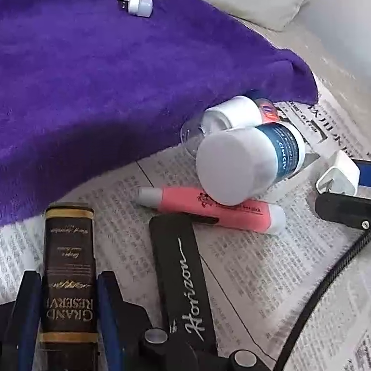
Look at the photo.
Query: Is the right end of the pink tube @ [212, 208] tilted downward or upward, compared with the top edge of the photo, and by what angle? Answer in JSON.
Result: {"direction": "down", "degrees": 13}
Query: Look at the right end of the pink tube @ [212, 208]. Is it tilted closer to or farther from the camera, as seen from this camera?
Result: farther
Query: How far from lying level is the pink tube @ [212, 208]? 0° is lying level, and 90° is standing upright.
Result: 1 degree
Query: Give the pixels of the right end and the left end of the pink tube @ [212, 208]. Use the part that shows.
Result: [284, 226] and [138, 192]
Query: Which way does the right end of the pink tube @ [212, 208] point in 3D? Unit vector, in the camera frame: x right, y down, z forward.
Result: (0.94, 0.21, 0.27)
